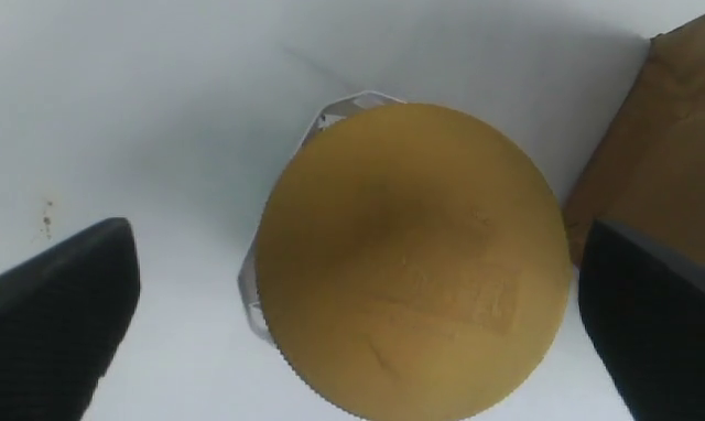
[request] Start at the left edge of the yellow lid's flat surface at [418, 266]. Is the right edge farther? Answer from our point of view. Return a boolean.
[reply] True
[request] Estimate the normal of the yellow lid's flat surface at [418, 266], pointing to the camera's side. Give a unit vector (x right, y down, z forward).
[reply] (0.08, -0.01, -1.00)
